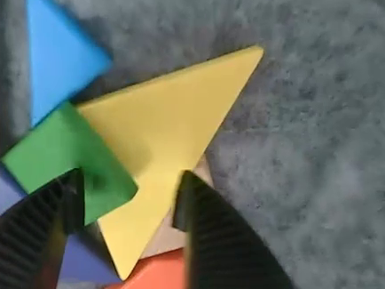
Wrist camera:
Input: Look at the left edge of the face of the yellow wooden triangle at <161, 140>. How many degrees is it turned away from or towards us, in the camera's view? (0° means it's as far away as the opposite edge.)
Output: 5 deg towards
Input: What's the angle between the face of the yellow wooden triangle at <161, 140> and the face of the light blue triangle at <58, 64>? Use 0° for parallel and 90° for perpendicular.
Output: 3 deg
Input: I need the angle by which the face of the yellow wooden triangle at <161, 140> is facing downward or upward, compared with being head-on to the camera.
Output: 24 deg down
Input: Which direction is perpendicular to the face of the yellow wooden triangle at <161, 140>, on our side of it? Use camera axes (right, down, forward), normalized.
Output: (0.15, 0.41, -0.90)
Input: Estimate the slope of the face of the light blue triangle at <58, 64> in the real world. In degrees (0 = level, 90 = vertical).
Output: 4 deg
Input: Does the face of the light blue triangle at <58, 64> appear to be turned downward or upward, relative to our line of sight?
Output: down
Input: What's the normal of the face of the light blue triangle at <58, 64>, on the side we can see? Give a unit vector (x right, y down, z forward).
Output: (0.12, 0.45, -0.89)
